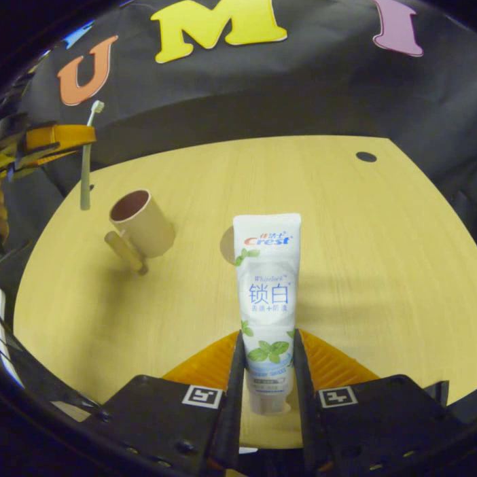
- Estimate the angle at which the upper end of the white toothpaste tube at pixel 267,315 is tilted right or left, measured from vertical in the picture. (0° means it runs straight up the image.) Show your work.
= Ends: upper 265,213; lower 272,414
Result: Left by 2°
